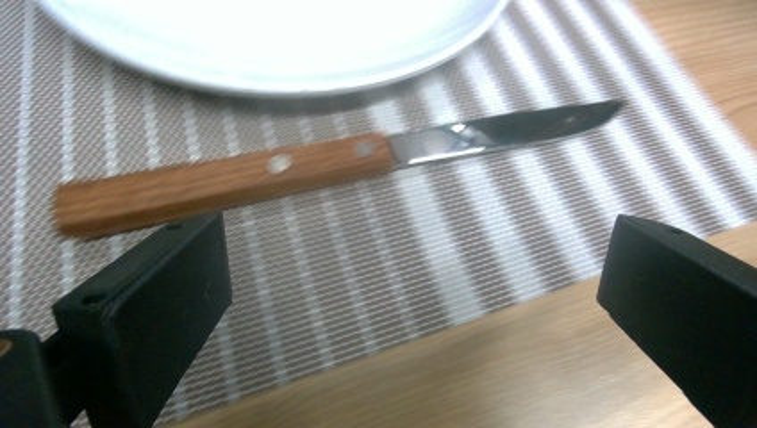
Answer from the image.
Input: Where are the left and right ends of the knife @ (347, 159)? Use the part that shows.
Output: (54, 215) and (622, 109)
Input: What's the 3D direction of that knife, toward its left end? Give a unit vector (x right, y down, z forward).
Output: x=-0.92, y=0.22, z=-0.33
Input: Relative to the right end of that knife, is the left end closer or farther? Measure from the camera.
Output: closer
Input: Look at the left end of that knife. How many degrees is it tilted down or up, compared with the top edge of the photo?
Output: down by 11°
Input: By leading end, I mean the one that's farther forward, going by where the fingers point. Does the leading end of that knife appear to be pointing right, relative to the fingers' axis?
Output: yep
